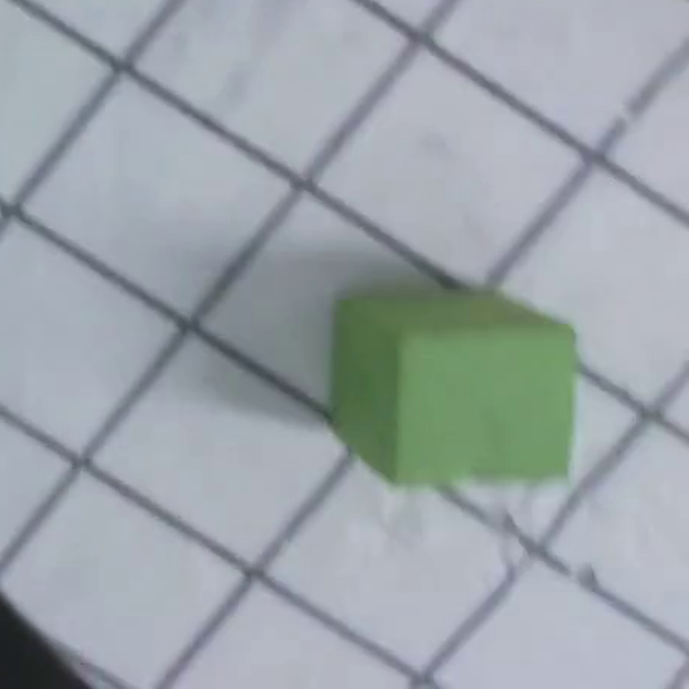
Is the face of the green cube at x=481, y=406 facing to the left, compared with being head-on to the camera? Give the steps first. Normal (right, down, forward): x=0.33, y=0.28, z=-0.90
Result: No
